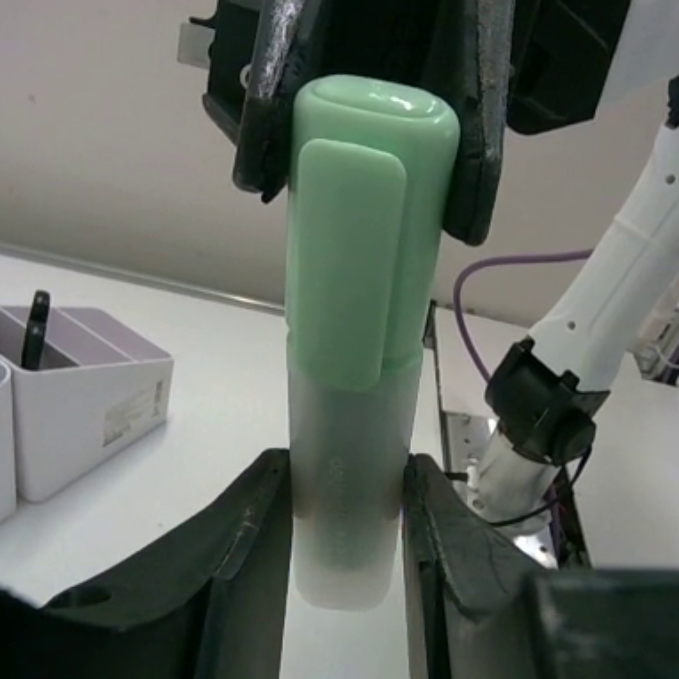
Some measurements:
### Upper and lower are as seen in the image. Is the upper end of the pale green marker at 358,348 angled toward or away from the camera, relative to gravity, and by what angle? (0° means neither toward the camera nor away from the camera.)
toward by 3°

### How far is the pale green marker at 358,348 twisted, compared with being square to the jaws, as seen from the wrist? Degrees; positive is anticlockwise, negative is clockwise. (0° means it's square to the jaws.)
-4

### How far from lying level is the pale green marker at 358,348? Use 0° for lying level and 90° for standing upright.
80°

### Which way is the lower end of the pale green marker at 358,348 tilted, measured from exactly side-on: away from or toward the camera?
away

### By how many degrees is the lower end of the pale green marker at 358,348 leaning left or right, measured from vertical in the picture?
left by 4°

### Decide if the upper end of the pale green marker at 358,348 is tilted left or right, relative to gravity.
left

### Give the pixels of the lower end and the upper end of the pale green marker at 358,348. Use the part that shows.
341,607 and 377,78

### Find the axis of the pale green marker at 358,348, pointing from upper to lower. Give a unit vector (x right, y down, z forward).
x=-0.04, y=0.80, z=0.60

